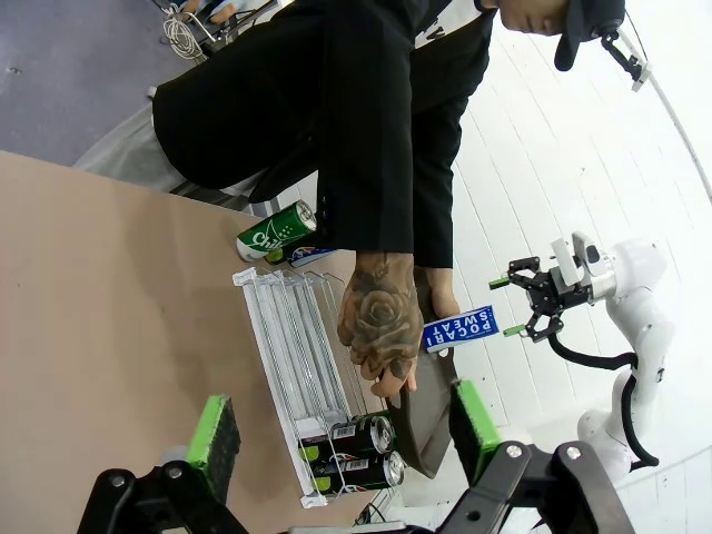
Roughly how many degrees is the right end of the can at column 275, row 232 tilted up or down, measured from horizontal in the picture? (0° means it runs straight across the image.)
27 degrees up
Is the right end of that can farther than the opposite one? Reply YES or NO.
NO
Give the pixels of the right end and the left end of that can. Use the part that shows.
column 313, row 214 and column 238, row 252
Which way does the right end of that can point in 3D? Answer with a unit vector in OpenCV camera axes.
[0.87, -0.36, -0.35]
